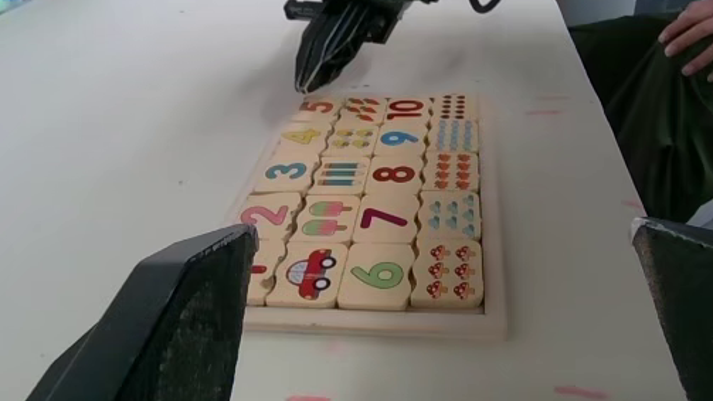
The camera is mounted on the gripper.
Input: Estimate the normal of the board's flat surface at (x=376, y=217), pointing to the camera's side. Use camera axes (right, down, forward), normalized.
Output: x=-0.09, y=-0.80, z=-0.59
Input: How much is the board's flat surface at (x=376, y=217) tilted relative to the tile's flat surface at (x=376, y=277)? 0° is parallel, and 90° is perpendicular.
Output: 1°
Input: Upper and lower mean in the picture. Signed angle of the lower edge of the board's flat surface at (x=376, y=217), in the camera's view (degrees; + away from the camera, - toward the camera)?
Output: -52
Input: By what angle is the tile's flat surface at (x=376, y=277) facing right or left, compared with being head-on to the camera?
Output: 6° left
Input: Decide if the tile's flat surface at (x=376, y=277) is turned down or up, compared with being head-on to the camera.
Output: up
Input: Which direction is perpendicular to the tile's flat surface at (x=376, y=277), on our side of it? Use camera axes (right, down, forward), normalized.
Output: x=-0.09, y=-0.79, z=-0.60
